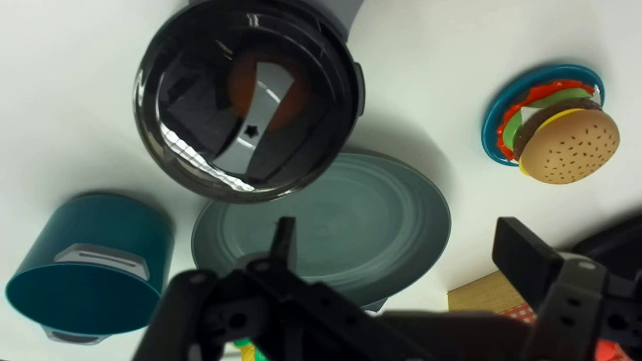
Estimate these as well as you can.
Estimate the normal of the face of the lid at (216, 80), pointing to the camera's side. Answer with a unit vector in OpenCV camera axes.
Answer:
x=0.09, y=0.56, z=-0.83
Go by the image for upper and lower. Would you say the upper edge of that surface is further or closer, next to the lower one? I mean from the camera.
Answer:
Closer
